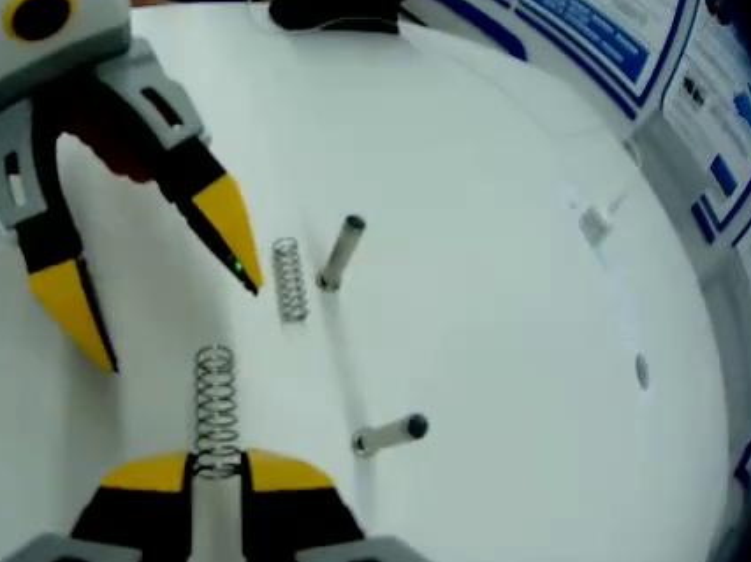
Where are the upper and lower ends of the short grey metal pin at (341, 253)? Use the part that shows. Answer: (358, 216) and (324, 289)
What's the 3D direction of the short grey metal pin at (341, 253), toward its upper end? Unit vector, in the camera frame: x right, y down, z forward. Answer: x=0.35, y=-0.50, z=-0.79
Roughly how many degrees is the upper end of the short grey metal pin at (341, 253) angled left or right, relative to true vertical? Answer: 0 degrees
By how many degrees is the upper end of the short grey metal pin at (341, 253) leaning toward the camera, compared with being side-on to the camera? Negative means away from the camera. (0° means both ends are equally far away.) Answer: 52
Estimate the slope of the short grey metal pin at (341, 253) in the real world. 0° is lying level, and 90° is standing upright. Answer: 89 degrees
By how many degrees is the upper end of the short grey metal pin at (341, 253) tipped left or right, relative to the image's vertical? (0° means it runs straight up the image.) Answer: 25 degrees right
